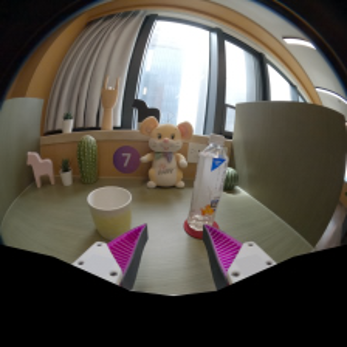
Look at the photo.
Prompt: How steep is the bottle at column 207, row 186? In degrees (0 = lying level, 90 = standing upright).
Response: 87 degrees.

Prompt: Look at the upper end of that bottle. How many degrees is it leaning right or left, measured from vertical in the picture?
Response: Right by 14 degrees.

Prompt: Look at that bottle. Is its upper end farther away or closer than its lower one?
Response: Closer.

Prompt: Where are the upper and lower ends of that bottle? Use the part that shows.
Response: column 218, row 135 and column 193, row 236

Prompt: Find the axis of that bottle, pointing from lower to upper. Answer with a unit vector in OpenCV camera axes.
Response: x=0.14, y=-0.94, z=-0.31

